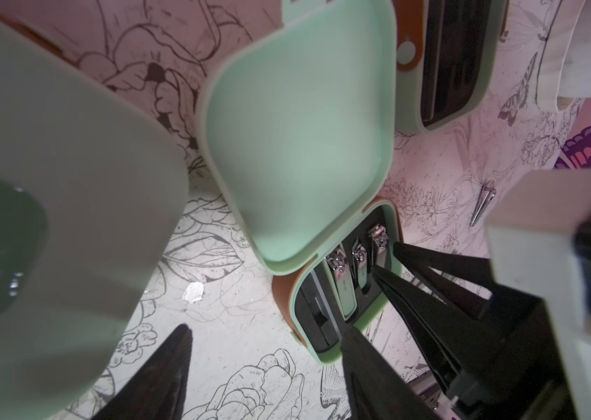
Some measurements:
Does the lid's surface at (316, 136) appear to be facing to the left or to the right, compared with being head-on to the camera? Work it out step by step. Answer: Normal (right, down, forward): x=0.49, y=0.36, z=-0.80
Result: To the right.
